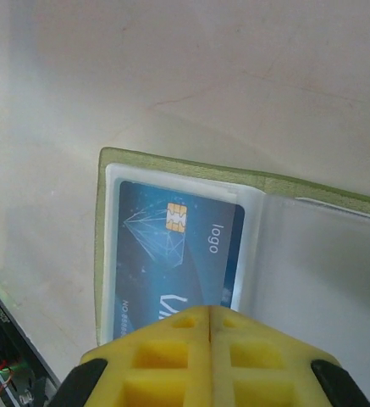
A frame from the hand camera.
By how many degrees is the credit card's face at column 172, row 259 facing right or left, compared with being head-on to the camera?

left by 30°

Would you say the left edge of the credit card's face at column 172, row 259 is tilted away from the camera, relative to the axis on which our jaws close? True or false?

true

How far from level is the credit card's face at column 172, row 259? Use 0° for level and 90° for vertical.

16°

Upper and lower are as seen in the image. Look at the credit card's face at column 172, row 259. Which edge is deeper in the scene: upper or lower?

lower

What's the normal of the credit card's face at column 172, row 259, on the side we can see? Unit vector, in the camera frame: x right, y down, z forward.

[-0.45, 0.13, -0.88]

